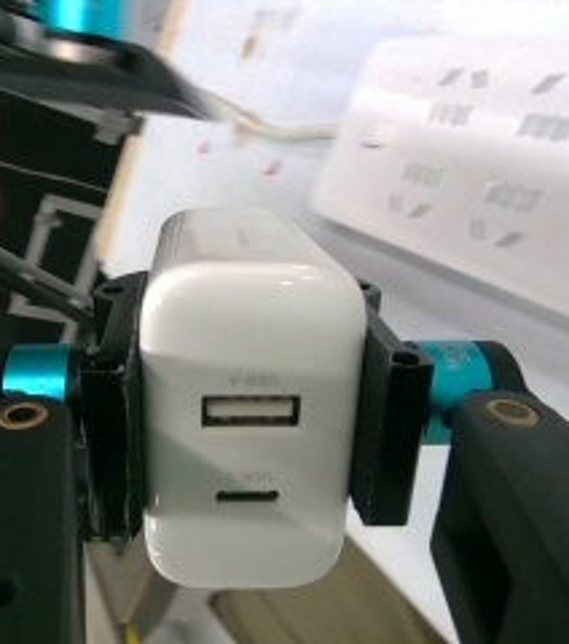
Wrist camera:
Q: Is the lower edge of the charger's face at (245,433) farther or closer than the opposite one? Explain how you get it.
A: Normal (right, down, forward): [0.16, 0.29, -0.94]
Result: Farther
